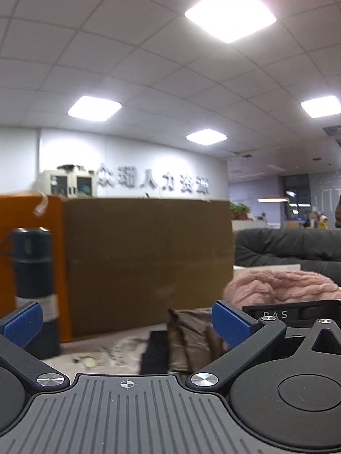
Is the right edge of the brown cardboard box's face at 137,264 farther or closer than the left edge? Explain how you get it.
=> Normal (right, down, forward): [0.50, 0.00, -0.87]
Result: farther
